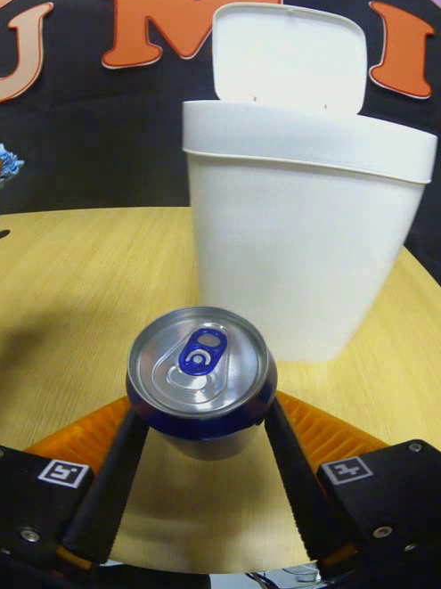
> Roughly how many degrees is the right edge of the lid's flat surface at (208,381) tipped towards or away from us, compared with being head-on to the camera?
Towards by 3 degrees
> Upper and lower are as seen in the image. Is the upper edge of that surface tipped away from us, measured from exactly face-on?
Yes
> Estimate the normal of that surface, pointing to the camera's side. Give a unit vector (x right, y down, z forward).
x=-0.01, y=-0.47, z=-0.88
